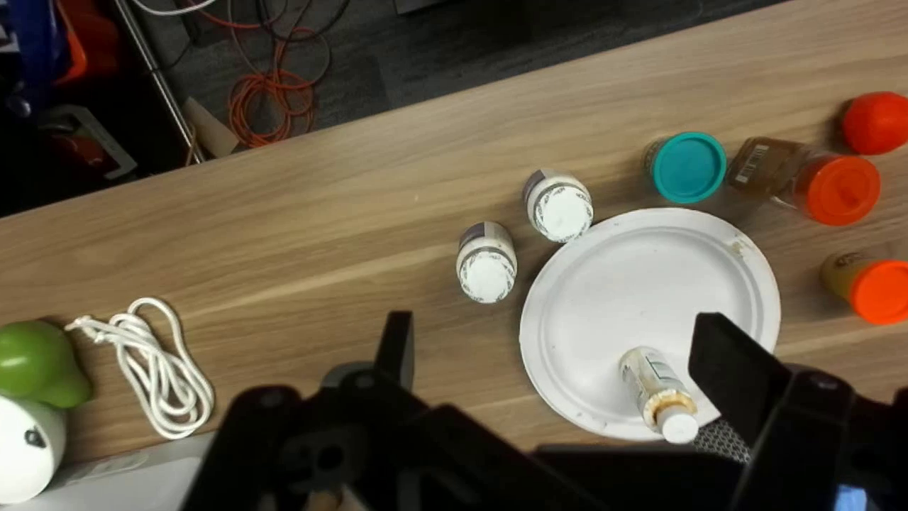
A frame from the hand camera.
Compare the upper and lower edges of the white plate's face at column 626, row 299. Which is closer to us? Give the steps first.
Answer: Normal (right, down, forward): [-0.05, 0.31, -0.95]
Result: Upper
